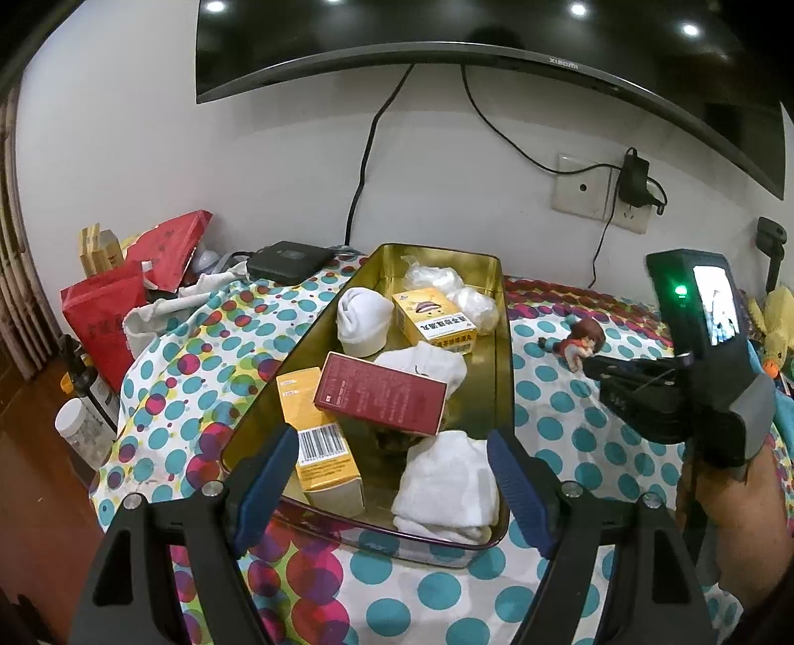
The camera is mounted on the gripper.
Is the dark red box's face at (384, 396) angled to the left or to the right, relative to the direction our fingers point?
right
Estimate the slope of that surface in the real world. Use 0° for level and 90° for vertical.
33°
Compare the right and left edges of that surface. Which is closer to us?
the left edge
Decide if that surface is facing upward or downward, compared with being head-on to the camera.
up
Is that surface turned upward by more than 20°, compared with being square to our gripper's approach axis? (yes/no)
yes
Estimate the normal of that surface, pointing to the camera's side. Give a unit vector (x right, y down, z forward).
[0.19, -0.40, -0.90]
